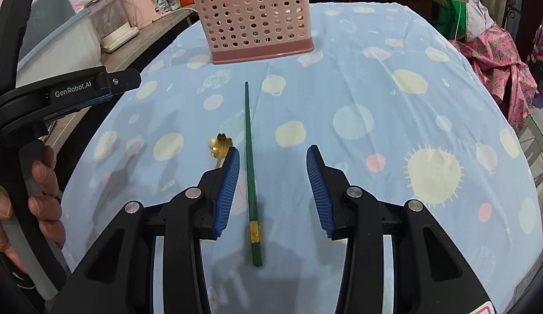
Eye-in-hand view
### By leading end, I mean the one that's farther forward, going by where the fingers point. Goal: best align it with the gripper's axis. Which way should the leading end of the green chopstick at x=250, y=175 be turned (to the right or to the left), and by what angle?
turn it 7° right

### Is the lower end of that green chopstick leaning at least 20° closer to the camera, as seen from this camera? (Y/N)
Y

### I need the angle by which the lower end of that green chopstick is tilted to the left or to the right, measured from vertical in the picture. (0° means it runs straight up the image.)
4° right

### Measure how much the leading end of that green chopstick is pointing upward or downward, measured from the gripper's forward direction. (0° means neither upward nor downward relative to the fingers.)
24° up

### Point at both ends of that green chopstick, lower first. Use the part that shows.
x=258, y=266 and x=246, y=82

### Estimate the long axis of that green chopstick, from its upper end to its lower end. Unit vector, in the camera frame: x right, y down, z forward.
[0.11, 0.81, -0.58]

